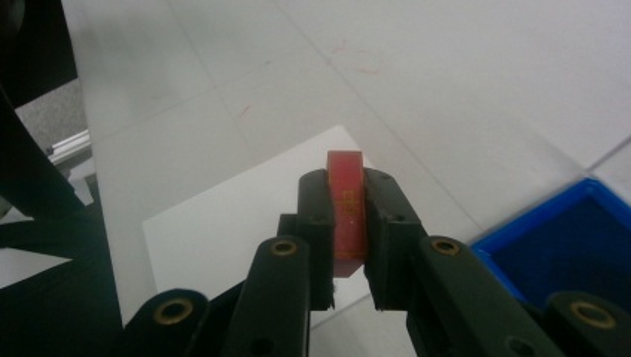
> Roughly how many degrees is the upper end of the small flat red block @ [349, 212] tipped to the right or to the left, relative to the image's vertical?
To the left by 4 deg
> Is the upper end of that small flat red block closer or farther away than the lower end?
Farther away
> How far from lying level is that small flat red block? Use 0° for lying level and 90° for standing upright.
3 deg
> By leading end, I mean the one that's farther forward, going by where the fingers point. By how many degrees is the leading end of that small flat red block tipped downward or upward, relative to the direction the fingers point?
Upward by 45 deg
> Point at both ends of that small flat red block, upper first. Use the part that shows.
[344, 150] and [353, 277]
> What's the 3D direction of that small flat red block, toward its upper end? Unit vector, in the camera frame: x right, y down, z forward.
x=-0.02, y=-0.88, z=0.47
